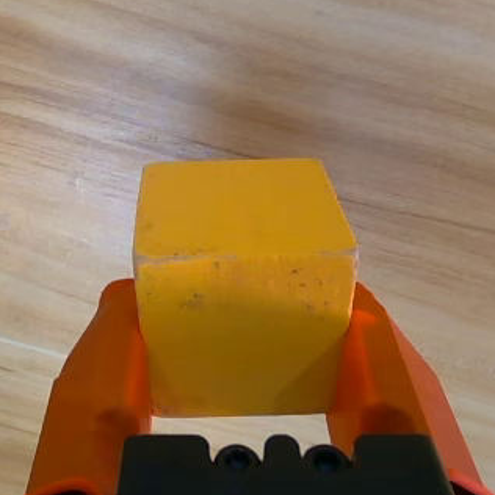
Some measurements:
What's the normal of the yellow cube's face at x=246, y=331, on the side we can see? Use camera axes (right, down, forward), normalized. x=0.06, y=0.51, z=-0.86
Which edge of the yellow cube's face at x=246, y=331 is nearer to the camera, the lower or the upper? Upper
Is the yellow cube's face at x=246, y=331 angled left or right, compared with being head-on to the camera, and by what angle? 4° right
